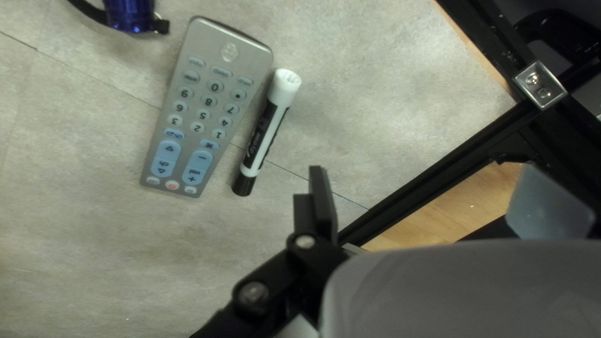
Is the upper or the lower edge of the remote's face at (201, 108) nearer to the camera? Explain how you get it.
Normal (right, down, forward): [0.05, 0.75, -0.66]
Result: Upper
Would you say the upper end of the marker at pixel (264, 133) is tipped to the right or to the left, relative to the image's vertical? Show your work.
Ends: upper (290, 70); lower (239, 195)
Result: Right
